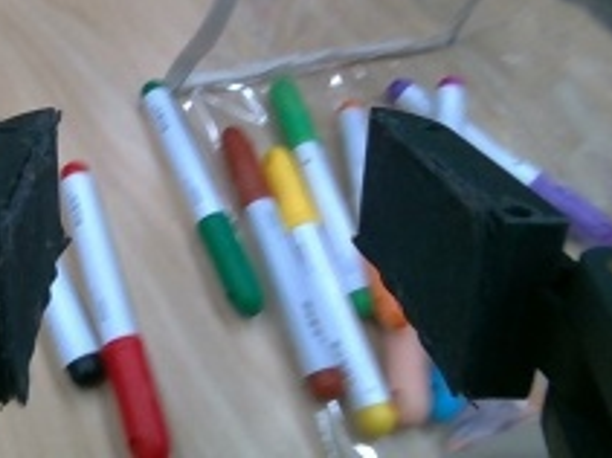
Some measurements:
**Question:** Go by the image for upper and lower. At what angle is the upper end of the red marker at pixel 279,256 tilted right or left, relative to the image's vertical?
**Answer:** left by 21°

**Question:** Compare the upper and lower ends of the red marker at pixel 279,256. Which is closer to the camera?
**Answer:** the lower end

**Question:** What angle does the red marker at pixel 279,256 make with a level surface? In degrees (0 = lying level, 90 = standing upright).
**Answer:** 1°

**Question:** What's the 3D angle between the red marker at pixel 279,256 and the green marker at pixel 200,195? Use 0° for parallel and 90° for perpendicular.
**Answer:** 6°

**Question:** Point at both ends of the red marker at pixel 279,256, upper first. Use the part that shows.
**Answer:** 229,128 and 334,398

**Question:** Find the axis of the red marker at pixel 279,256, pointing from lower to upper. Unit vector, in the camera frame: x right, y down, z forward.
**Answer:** (-0.35, -0.86, 0.37)

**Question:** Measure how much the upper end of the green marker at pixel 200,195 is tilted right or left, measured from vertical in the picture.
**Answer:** left by 25°

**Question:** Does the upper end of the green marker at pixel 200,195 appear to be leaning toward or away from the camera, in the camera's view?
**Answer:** away from the camera

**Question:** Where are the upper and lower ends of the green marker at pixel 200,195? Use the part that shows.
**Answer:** 149,82 and 255,313

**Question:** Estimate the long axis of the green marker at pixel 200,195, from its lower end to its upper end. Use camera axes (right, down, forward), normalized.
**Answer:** (-0.44, -0.82, 0.35)

